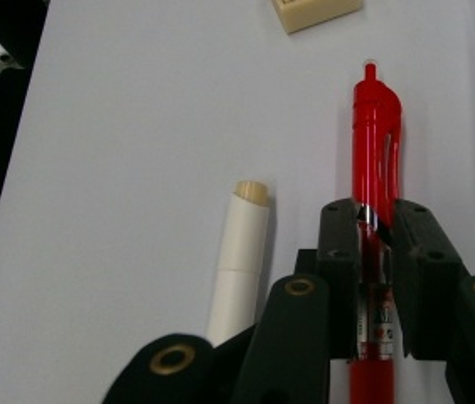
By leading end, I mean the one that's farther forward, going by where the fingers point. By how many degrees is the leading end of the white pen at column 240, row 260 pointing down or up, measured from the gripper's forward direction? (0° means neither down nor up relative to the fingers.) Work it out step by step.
Ends: upper column 252, row 181; lower column 226, row 345
Axis, lower to upper (right, down, forward): [0.16, -0.95, 0.28]
Fingers: [0.24, -0.29, 0.92]
Result: 55° up.

